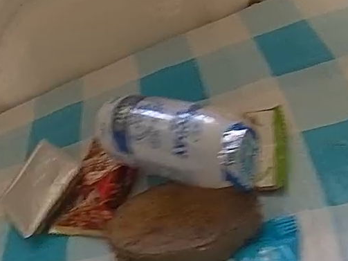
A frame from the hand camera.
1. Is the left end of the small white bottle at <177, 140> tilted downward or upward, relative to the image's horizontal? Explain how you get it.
Ends: left <96, 122>; right <256, 162>
Result: Up.
